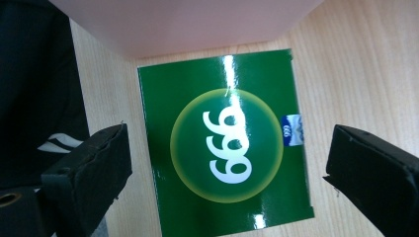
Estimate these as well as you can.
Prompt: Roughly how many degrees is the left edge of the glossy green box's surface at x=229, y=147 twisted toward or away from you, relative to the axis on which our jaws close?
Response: Toward me by 3 deg.

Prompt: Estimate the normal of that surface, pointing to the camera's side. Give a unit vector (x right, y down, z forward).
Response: x=0.06, y=-0.01, z=-1.00

